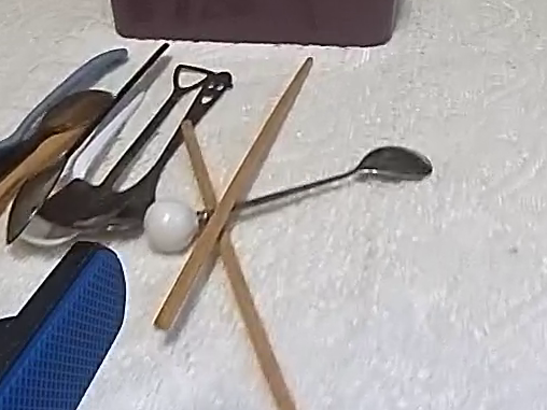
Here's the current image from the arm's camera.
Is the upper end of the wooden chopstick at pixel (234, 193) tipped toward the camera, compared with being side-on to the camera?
Nope

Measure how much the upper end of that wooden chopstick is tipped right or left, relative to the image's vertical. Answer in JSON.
{"direction": "right", "degrees": 29}

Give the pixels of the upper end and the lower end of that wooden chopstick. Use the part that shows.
(310, 57) and (161, 330)

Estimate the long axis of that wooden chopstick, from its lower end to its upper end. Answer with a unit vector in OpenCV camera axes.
x=0.30, y=-0.63, z=0.72

